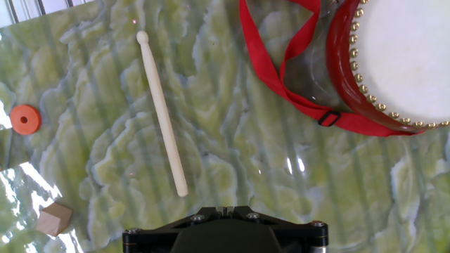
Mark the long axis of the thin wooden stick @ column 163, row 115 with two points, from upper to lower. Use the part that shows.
column 141, row 31 and column 183, row 196
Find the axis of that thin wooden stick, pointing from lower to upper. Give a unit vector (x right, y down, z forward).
(-0.22, -0.97, -0.12)
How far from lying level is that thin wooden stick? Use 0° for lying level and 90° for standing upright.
0°.
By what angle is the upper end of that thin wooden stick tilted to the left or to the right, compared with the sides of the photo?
14° left.
